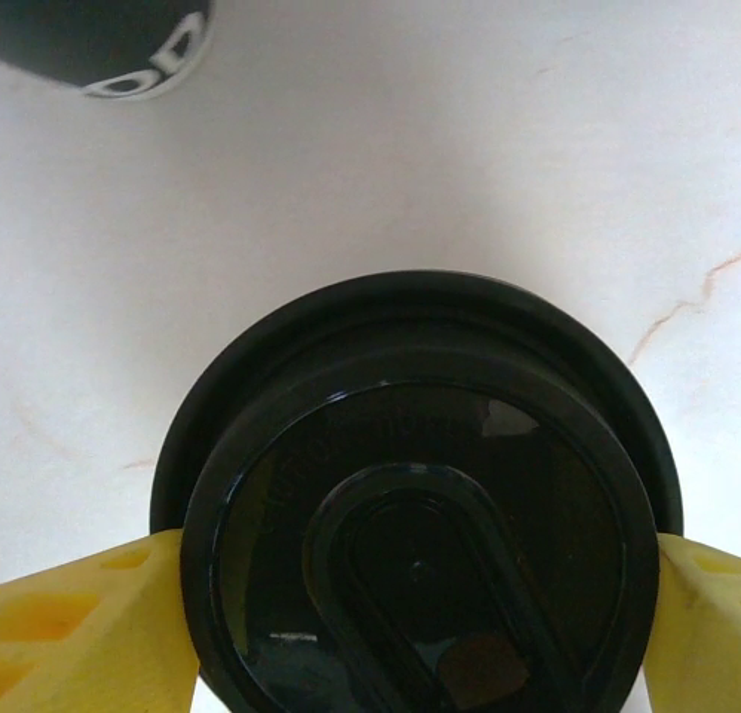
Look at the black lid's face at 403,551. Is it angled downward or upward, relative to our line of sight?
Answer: Down.
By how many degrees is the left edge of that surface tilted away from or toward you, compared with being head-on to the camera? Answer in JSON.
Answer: {"direction": "toward", "degrees": 4}
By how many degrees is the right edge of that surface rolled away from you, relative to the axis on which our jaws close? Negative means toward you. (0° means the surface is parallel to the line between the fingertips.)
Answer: 5
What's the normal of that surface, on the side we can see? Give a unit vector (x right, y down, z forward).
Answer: (0.01, 0.12, -0.99)
